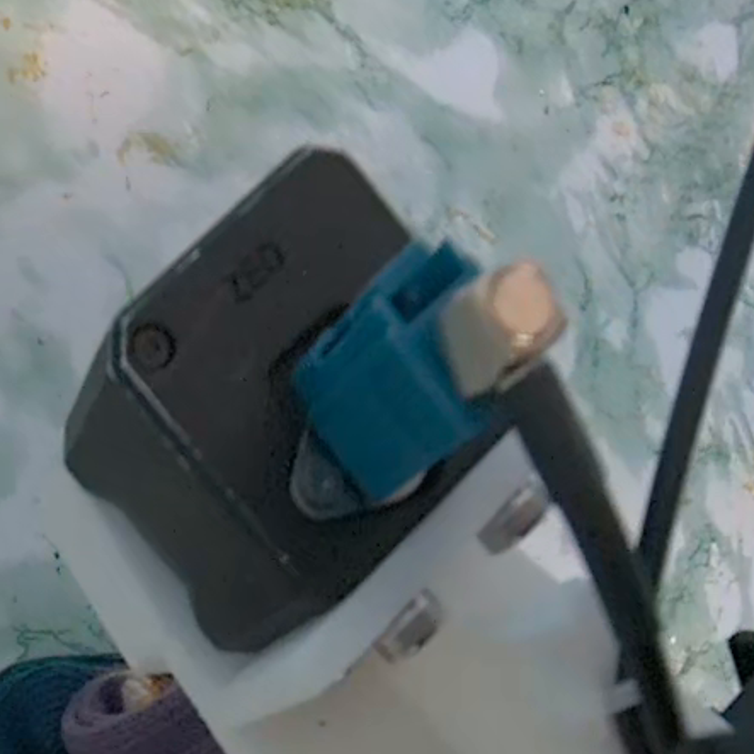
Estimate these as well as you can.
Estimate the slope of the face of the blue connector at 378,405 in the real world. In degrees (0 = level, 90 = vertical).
71 degrees
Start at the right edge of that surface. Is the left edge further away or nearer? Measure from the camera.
further away
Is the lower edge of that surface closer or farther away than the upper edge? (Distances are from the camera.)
farther away
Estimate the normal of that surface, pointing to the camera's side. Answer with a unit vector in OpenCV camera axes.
x=-0.61, y=0.52, z=-0.59
